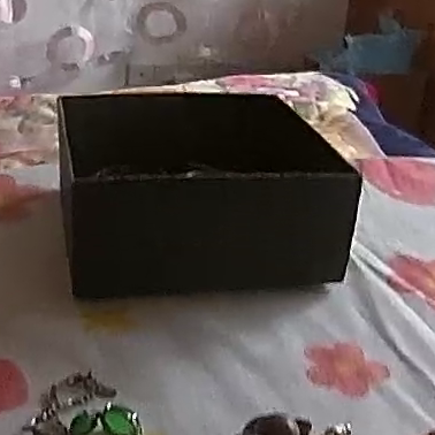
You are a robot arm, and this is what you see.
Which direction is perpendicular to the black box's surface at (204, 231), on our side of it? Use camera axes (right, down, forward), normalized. [0.22, 0.45, -0.87]
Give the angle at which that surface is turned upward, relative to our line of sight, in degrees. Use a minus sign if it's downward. -29
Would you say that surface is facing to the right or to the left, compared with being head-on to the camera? Right
